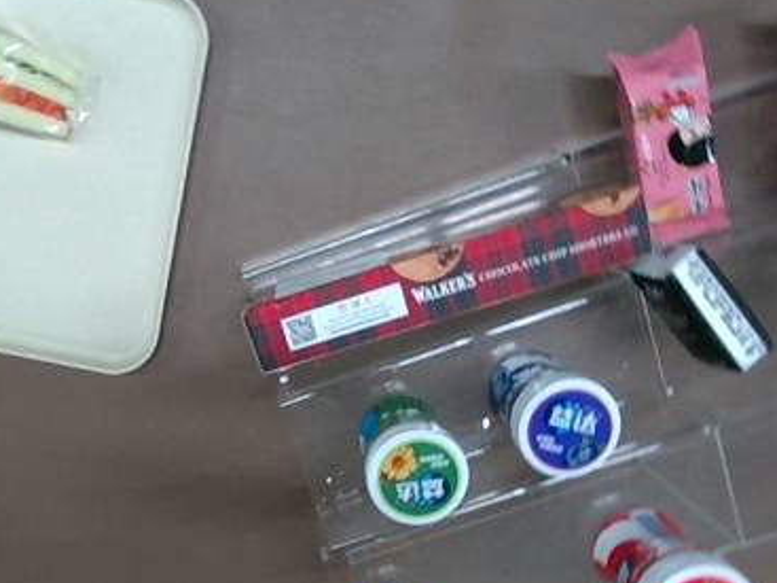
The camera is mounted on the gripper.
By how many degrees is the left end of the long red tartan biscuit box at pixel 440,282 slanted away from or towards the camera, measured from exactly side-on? 7° towards the camera
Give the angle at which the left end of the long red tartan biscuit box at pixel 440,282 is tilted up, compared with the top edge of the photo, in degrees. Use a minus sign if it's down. -18
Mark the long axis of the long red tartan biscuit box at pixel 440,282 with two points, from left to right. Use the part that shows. 252,344 and 647,215
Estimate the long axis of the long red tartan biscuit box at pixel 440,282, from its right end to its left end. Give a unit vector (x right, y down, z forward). [-0.95, 0.31, -0.06]
